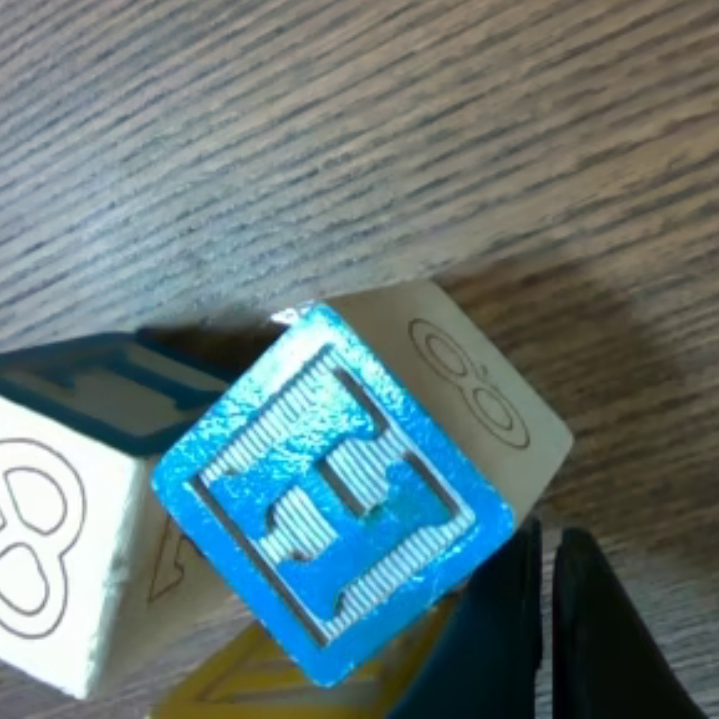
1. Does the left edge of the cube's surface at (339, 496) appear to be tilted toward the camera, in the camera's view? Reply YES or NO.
NO
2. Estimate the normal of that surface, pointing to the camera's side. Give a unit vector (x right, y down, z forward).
[-0.42, 0.18, -0.89]
